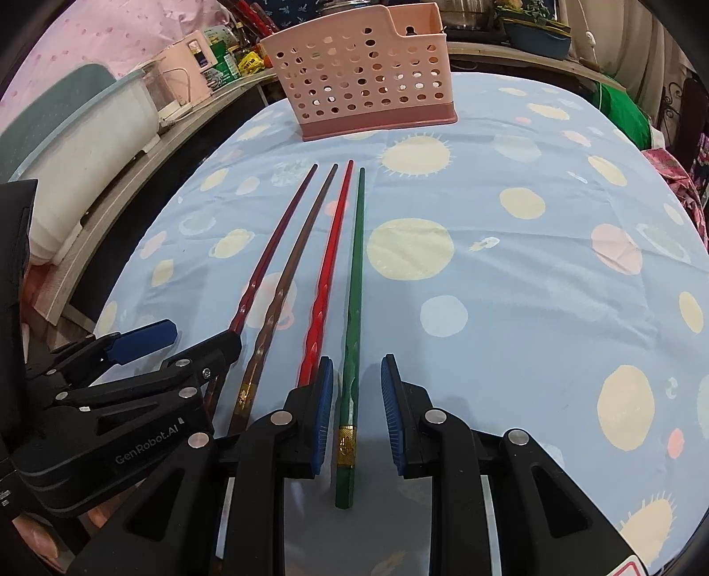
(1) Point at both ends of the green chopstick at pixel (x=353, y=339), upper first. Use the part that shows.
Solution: (x=362, y=167) and (x=343, y=508)
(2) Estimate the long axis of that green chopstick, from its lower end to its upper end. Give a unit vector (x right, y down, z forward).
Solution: x=0.05, y=-0.83, z=0.56
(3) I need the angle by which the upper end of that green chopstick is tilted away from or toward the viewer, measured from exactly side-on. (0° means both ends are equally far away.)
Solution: 36 degrees away from the viewer
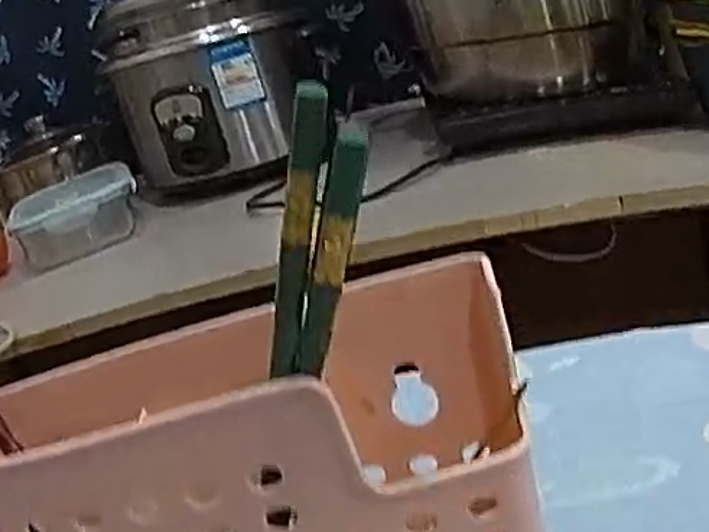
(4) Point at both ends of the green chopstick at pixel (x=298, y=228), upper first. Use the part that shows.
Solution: (x=315, y=81) and (x=281, y=377)
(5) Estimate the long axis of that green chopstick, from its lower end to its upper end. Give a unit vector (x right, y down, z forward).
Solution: x=0.14, y=-0.88, z=-0.45
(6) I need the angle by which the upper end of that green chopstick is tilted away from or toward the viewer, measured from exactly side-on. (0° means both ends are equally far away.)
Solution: 26 degrees toward the viewer
